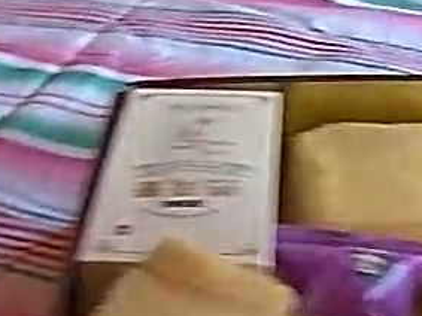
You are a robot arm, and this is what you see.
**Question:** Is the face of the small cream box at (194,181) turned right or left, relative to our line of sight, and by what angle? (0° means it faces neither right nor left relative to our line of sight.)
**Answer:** Left by 4 degrees

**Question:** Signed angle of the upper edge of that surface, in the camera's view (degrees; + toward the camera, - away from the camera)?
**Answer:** -56

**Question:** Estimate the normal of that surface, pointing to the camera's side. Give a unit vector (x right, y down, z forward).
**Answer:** (-0.02, -0.84, -0.54)

